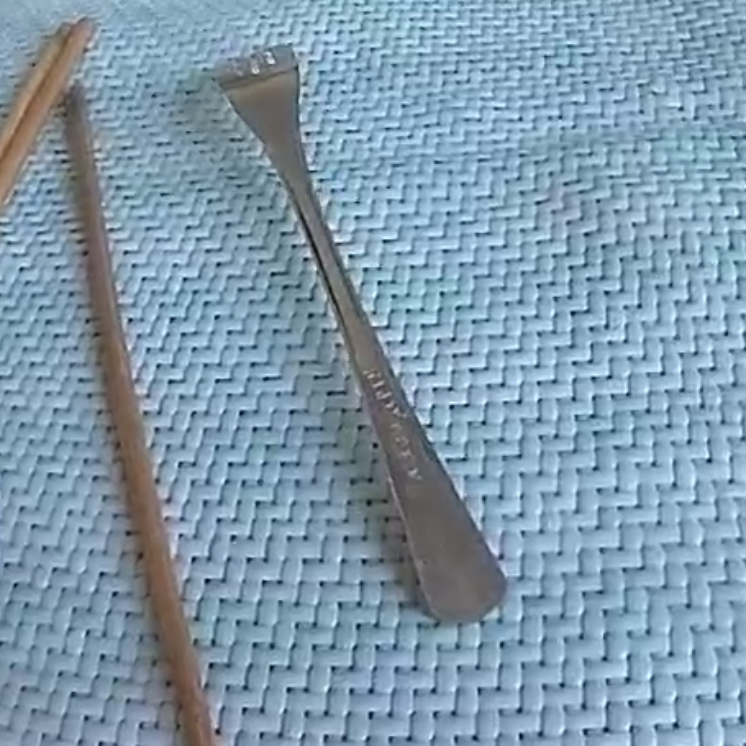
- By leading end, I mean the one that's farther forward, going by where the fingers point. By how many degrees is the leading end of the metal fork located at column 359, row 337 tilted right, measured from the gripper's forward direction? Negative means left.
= -19
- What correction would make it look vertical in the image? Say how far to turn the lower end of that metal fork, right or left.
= turn it left by 22°
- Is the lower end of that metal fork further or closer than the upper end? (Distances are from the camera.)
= closer
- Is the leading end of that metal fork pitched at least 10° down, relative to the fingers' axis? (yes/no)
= no
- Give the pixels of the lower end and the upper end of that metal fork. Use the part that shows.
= column 478, row 617 and column 247, row 53
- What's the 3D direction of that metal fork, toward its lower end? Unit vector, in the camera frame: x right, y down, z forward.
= x=0.29, y=0.71, z=-0.64
